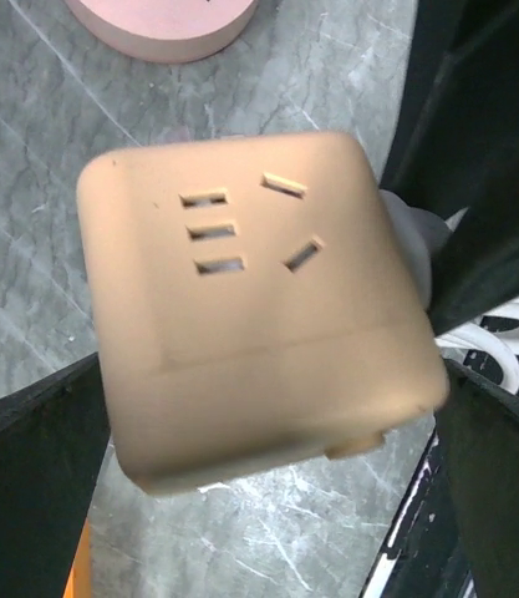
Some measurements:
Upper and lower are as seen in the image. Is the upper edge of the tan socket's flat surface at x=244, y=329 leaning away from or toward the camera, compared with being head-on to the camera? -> Away from the camera.
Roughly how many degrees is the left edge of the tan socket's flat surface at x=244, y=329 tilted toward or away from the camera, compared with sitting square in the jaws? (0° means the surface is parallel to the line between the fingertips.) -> 11° toward the camera.
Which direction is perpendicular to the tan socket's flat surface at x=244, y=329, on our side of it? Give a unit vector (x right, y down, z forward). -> [0.12, -0.36, -0.92]
